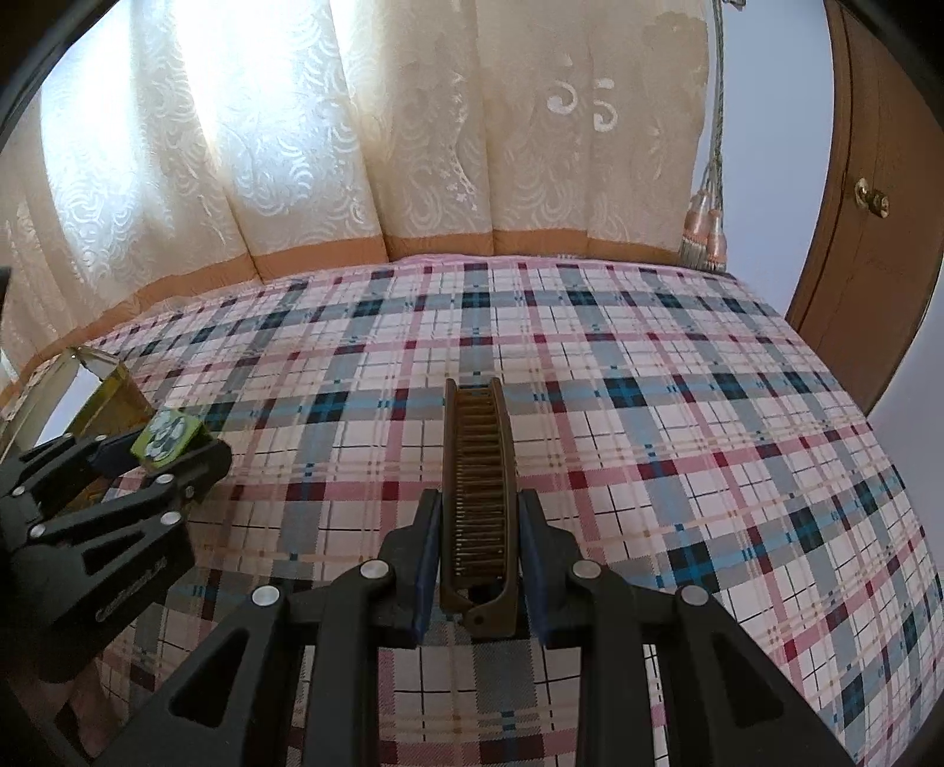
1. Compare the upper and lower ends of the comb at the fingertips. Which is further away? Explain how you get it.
Ends: lower (477,640); upper (478,378)
Axis, upper to lower (right, down, forward): (-0.01, 0.73, -0.69)
Result: Upper.
